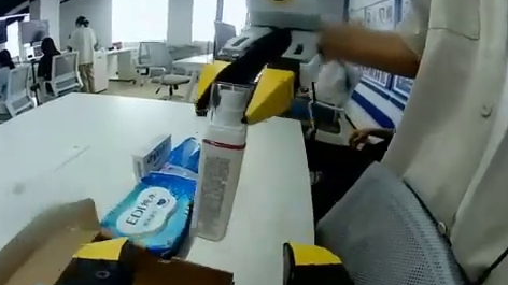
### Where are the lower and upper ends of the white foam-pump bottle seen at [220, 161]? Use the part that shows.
[205, 239] and [233, 84]

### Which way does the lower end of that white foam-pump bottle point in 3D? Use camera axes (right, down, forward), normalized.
(-0.20, 0.96, 0.22)

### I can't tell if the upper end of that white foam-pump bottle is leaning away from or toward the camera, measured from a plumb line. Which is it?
Away

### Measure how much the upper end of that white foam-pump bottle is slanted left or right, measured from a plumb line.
Right by 5 degrees

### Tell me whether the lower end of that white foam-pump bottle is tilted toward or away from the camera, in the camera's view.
Away

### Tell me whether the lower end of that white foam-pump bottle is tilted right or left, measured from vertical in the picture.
Left

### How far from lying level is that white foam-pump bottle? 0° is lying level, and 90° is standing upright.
76 degrees

